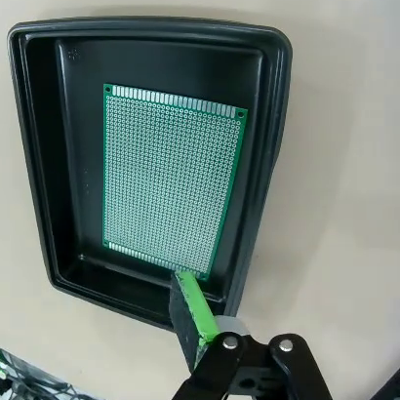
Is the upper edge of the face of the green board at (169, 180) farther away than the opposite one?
no
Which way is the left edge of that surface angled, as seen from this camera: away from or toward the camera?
away
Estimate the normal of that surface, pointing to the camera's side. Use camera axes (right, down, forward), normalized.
x=-0.25, y=0.49, z=-0.83
